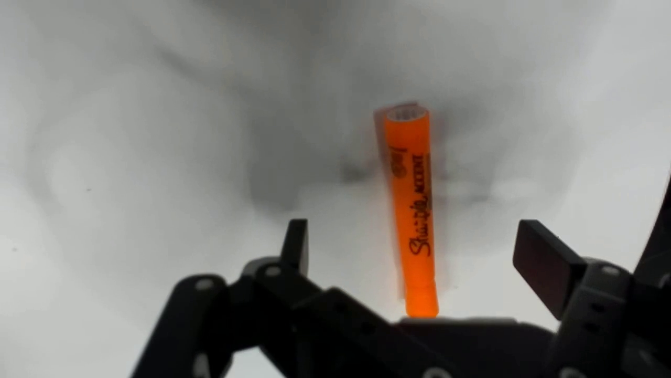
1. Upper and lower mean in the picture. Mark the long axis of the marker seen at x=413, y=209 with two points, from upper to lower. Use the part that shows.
x=404, y=105 and x=423, y=316
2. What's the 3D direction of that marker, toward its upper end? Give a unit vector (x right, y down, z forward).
[-0.18, -0.84, -0.52]
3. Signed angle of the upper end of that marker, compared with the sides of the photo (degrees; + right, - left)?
-5
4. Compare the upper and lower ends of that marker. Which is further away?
Lower
